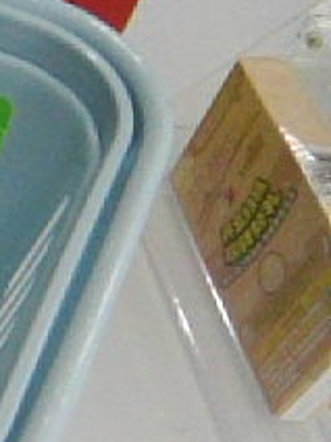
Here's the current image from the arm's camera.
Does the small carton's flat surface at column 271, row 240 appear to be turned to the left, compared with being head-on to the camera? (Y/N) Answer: Y
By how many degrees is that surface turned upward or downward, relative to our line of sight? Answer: upward by 3 degrees
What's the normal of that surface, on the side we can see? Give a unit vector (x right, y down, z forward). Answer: (-0.87, -0.03, -0.49)
